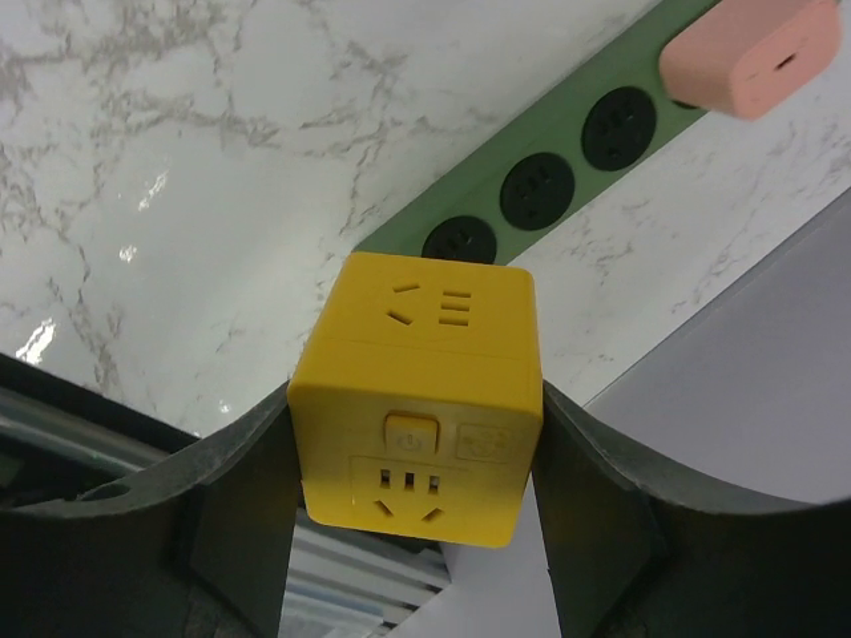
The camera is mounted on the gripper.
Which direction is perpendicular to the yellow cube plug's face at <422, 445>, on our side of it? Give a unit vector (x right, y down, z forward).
(-0.09, 0.57, -0.82)
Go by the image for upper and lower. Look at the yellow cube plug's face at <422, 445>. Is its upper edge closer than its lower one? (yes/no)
yes
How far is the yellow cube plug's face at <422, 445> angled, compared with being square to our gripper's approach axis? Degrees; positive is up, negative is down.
15
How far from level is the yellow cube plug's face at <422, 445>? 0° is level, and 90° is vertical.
21 degrees
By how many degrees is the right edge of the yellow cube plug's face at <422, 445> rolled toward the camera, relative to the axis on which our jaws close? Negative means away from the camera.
6
